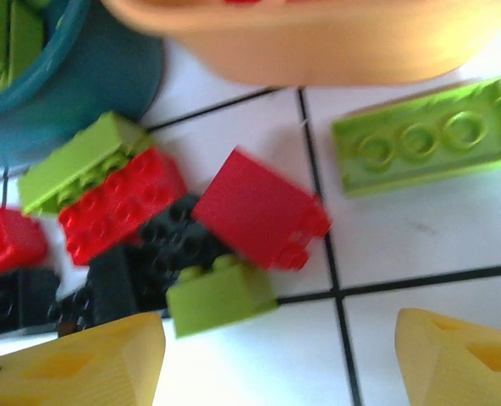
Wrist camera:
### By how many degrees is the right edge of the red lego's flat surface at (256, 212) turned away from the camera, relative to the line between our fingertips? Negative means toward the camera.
-17

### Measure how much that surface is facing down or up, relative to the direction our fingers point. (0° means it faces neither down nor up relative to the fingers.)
up by 37 degrees

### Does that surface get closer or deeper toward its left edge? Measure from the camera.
deeper

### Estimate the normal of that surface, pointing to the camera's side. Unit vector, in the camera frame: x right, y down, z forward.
(-0.37, -0.18, -0.91)

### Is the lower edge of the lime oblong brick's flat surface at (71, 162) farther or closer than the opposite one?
closer

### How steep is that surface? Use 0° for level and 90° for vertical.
1 degree

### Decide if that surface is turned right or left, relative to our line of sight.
left

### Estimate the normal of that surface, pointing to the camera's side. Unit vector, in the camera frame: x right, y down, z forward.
(-0.37, -0.17, -0.91)

